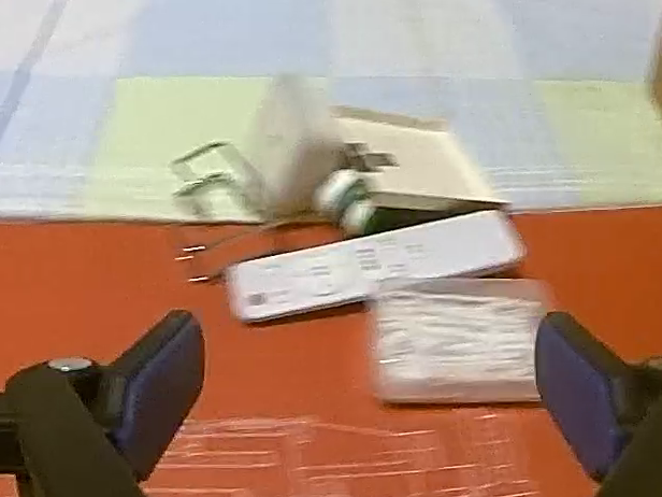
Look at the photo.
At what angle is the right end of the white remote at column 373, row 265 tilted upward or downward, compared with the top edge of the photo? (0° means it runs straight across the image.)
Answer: 13 degrees up.
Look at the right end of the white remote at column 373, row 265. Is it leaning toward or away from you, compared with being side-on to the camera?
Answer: Away.
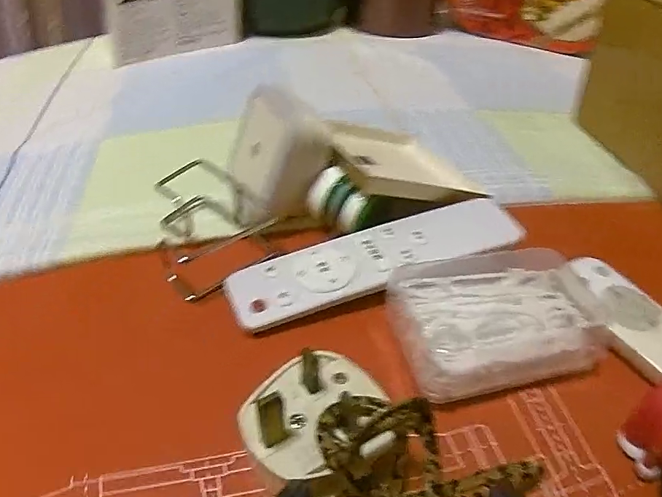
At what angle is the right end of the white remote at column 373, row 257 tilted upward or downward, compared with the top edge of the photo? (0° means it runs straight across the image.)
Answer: 20 degrees up.
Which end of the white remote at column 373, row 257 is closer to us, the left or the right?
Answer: Left.
